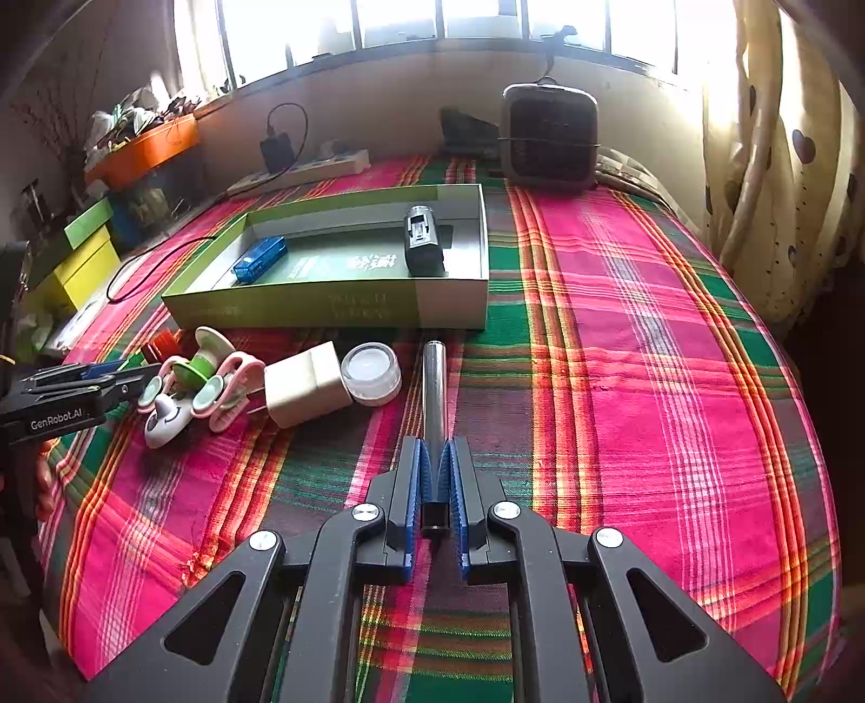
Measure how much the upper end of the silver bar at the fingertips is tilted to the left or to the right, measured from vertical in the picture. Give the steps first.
Ends: upper (433, 340); lower (435, 477)
Result: Left by 1°
